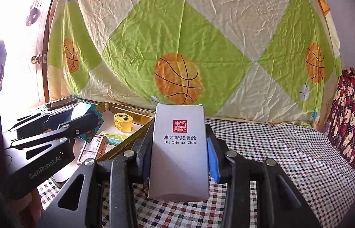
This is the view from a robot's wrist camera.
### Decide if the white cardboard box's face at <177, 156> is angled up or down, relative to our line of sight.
up

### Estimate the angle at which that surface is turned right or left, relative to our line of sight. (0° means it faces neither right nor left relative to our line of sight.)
1° right

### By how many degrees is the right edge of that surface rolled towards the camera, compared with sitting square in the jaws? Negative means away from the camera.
-1

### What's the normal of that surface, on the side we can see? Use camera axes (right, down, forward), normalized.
[0.01, -0.47, -0.88]

